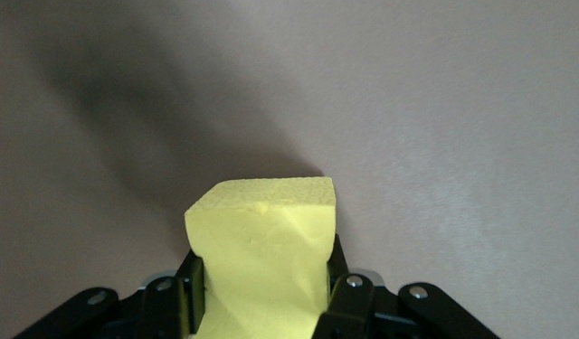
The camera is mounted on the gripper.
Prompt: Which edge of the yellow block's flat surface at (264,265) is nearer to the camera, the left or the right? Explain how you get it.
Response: Normal (right, down, forward): x=-0.07, y=0.19, z=-0.98
Result: right

